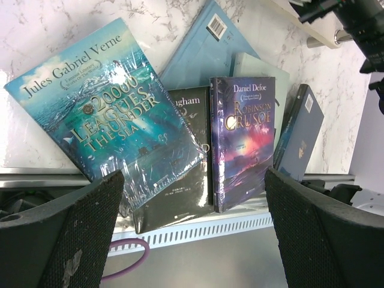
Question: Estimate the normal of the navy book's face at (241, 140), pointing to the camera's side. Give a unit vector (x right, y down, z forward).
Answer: x=0.61, y=0.15, z=-0.78

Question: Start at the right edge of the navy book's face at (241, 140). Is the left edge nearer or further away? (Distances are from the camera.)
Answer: nearer

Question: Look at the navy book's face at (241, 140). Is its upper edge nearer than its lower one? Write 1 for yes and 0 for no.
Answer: 1

